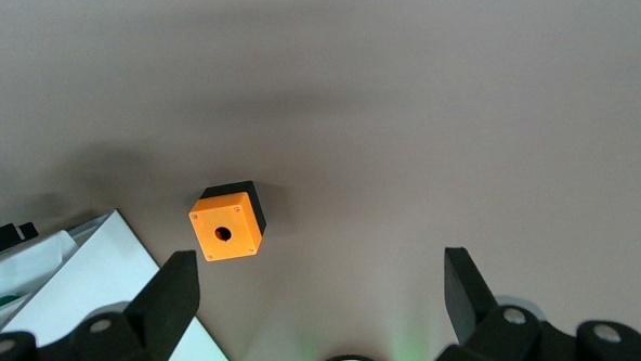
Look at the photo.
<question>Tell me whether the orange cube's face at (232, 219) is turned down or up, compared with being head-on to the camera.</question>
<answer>down</answer>
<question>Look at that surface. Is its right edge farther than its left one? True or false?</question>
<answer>false</answer>
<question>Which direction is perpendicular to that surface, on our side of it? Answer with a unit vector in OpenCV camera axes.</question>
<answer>(-0.08, 0.49, -0.87)</answer>
